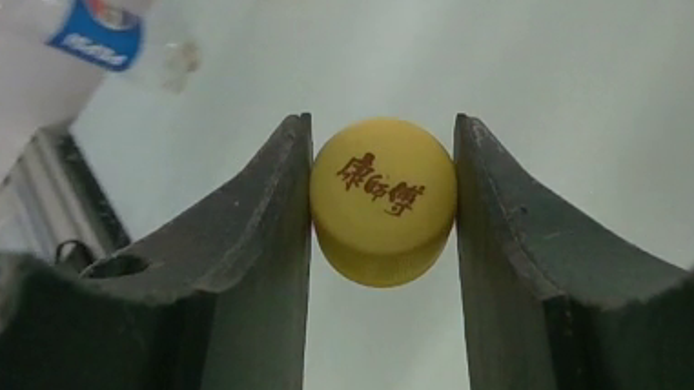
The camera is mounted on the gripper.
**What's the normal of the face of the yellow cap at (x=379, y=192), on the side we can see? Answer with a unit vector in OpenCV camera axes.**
x=-0.04, y=-0.37, z=-0.93

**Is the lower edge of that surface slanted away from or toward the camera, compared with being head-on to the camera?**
toward

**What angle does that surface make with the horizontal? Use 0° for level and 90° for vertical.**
36°

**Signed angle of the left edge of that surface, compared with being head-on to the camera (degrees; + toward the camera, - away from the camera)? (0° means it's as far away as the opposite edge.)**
0

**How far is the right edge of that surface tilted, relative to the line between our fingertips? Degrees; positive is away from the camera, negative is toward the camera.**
2

